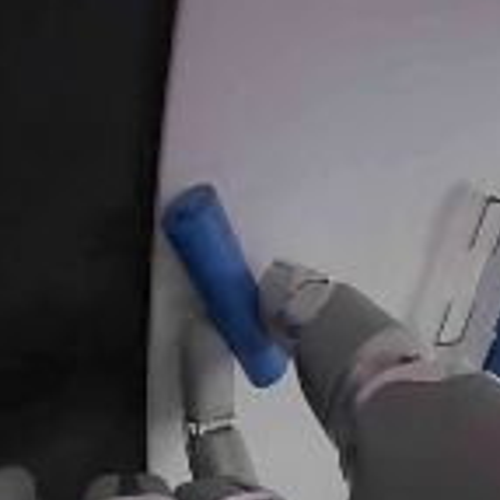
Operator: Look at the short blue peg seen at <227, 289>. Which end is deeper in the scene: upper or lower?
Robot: The lower end.
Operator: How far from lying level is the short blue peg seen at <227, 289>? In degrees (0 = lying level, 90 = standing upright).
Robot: 3°.
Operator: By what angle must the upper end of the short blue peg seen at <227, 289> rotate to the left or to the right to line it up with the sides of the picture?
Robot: Turn it to the right by 25°.
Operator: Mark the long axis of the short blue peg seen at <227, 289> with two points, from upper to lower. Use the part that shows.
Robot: <182, 191> and <271, 385>
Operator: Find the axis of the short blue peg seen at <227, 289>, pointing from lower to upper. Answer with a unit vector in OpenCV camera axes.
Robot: x=-0.37, y=-0.74, z=-0.56
